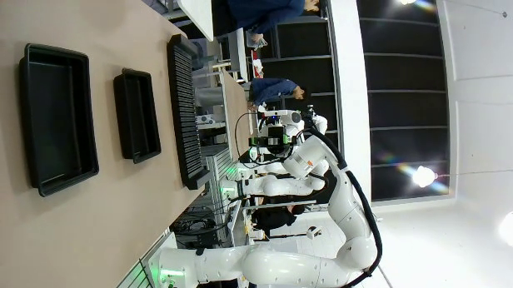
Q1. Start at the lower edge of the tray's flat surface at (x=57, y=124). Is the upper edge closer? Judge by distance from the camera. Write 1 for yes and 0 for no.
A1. 0

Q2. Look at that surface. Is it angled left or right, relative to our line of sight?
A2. right

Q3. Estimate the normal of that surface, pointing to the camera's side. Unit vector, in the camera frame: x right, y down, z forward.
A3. [0.99, -0.08, -0.09]

